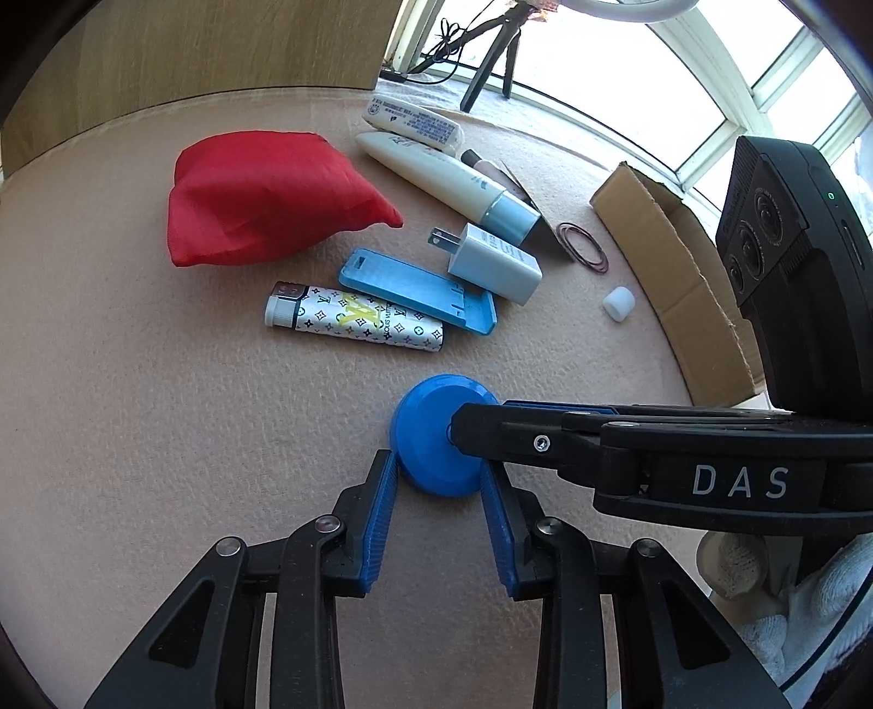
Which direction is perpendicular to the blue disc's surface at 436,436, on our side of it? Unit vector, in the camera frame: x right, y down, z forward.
[0.21, -0.35, -0.91]

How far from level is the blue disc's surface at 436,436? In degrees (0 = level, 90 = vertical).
10 degrees

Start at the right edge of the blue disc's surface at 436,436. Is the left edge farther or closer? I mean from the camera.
closer

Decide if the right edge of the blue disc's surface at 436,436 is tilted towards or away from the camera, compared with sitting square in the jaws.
away from the camera

